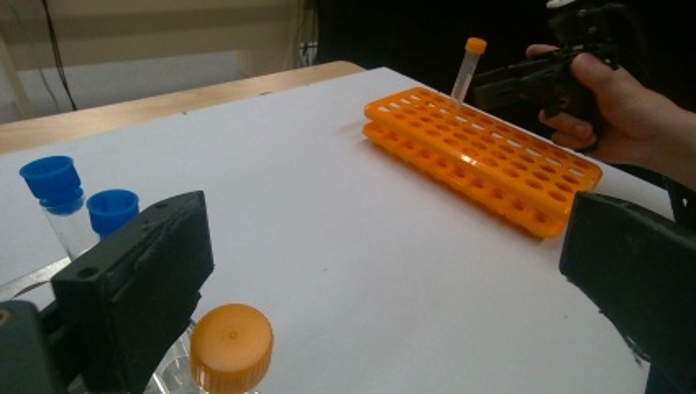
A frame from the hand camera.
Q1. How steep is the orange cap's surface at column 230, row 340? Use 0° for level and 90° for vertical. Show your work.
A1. Normal (right, down, forward): [0.18, -0.77, -0.61]
Up: [0.15, -0.77, -0.62]
Result: 2°

